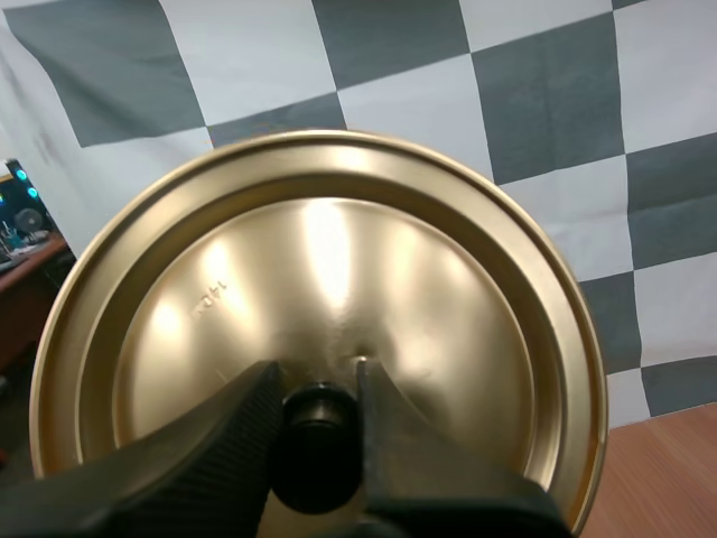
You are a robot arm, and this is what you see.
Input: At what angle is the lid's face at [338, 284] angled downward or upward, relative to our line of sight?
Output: 1° upward
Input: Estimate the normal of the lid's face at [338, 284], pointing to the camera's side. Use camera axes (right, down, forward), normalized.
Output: x=0.02, y=-0.05, z=-1.00
